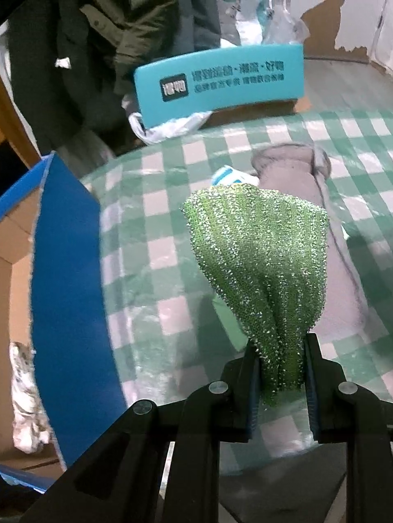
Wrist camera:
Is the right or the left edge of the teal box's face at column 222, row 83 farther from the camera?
right

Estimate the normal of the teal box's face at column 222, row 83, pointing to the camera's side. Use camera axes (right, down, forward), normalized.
(0.17, 0.69, -0.71)

